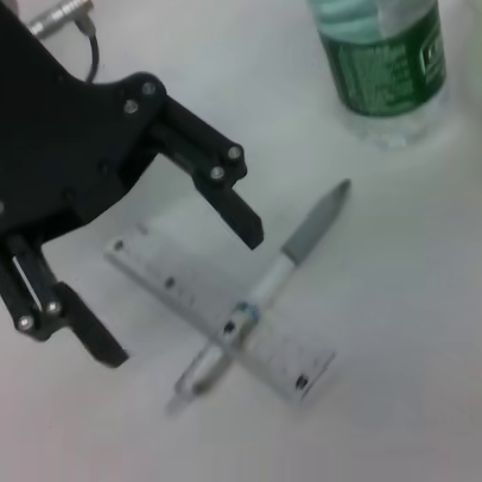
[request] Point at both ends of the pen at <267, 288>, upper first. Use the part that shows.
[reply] <349, 180> and <181, 402>
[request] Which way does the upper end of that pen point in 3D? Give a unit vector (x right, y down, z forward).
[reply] (0.60, -0.76, 0.26)
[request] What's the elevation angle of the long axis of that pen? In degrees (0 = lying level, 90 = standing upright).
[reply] 1 degree.
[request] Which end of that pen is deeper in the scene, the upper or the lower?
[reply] Upper.
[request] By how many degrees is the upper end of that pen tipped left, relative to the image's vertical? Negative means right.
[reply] -37
